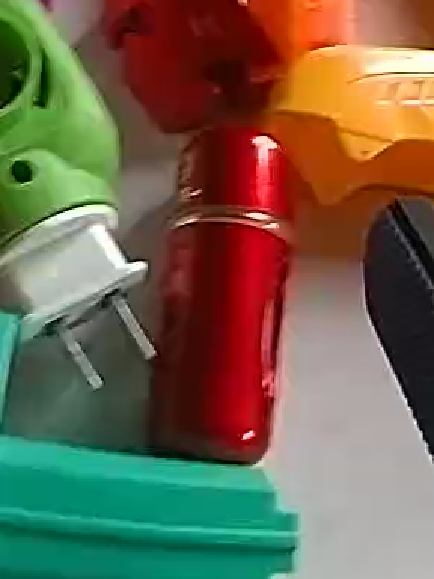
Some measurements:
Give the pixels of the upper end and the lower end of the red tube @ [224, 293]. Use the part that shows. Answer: [242, 126] and [201, 459]
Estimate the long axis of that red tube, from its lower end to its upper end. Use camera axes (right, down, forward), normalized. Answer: [0.11, -0.95, 0.30]
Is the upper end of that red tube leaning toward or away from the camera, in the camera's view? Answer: away
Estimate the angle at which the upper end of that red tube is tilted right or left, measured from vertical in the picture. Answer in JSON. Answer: {"direction": "right", "degrees": 7}
